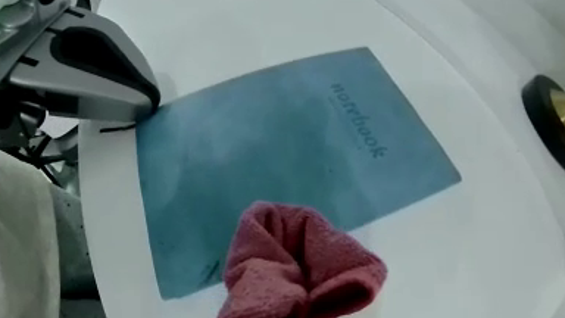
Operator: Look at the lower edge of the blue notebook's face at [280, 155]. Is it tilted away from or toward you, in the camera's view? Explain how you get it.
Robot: Normal (right, down, forward): [-0.04, -0.49, -0.87]
Result: Toward me
